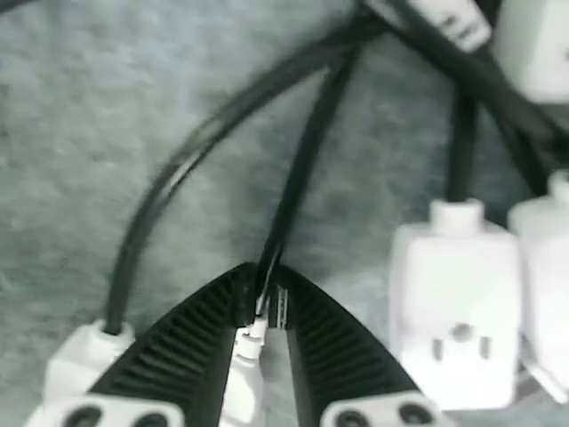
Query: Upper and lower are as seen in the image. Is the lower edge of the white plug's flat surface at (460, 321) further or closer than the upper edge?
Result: further
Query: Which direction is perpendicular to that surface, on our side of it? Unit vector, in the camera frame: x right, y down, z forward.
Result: [-0.04, 0.28, -0.96]
